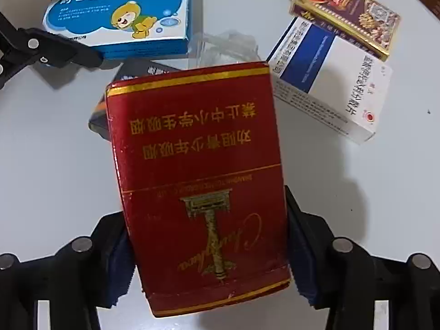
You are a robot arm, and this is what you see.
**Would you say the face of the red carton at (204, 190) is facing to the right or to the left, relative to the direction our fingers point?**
To the right.

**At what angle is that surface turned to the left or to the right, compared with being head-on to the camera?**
To the right by 6°.

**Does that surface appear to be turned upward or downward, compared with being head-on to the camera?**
Downward.

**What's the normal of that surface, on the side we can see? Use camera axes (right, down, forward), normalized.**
x=0.16, y=0.13, z=-0.98

